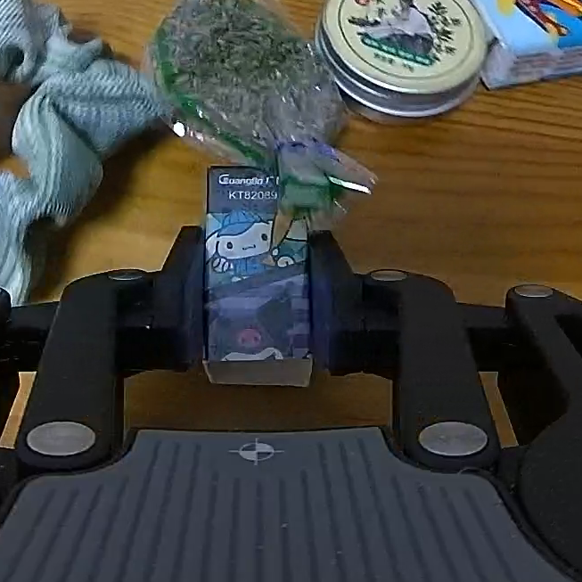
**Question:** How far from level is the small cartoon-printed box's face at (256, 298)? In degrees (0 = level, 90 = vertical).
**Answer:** 12 deg

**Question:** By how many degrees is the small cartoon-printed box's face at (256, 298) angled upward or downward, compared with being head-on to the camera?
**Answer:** 7 deg upward

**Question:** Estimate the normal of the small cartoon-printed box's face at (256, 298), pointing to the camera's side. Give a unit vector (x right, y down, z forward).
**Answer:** x=0.04, y=-0.14, z=-0.99

